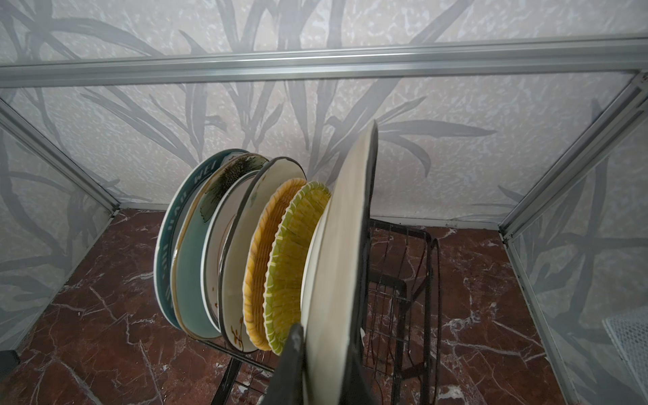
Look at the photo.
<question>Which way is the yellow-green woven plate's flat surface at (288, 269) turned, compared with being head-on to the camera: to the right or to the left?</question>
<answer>right</answer>
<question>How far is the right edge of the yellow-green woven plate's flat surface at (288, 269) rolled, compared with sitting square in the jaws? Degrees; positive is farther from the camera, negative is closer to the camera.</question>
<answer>61</answer>
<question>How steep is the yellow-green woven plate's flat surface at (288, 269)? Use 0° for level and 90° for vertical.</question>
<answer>76°</answer>
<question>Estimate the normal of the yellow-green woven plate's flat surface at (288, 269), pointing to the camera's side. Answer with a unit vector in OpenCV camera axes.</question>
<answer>[0.90, 0.07, -0.44]</answer>
